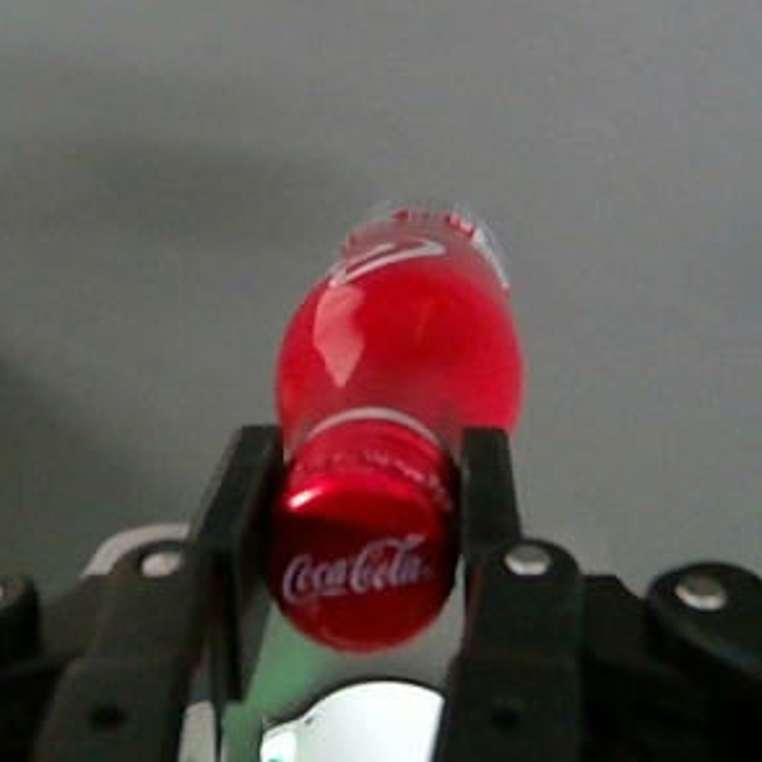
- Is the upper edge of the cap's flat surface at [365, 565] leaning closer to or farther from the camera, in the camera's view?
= Closer.
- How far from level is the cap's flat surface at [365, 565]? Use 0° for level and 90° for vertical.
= 7°.
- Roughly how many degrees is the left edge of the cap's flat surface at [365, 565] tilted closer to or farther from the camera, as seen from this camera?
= 5° farther.
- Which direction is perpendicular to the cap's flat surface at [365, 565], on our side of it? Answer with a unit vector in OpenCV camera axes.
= (-0.07, 0.38, -0.92)
